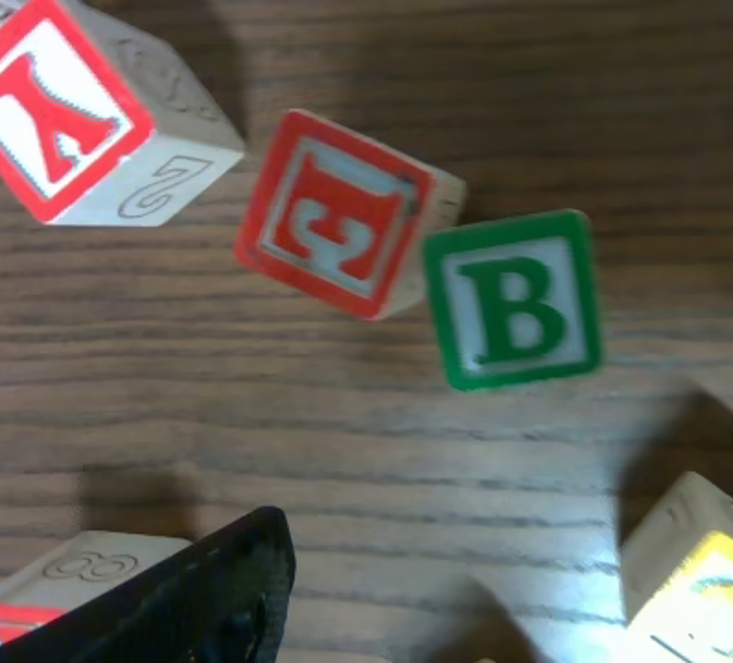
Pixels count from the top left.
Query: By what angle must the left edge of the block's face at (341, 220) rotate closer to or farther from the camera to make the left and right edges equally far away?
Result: Turn it 22 degrees closer to the camera.
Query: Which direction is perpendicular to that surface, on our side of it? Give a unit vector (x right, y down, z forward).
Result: (-0.34, 0.16, -0.93)
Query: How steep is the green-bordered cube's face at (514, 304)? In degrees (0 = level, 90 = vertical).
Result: 1 degree.
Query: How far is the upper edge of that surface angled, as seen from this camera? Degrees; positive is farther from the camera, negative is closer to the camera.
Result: -7
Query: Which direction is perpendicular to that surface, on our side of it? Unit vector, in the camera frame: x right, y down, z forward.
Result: (-0.34, 0.17, -0.93)
